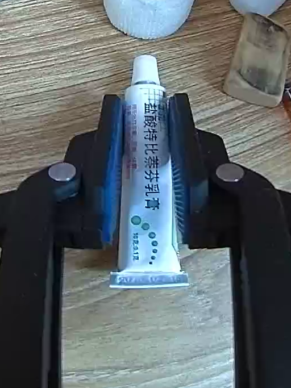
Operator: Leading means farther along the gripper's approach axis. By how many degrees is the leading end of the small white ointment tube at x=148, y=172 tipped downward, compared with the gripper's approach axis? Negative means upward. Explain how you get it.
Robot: Ends: upper x=145, y=55; lower x=150, y=288
Axis, lower to upper (right, down, forward): x=-0.01, y=-0.97, z=0.24
Fingers: x=-0.01, y=-0.70, z=0.71
Result: -31
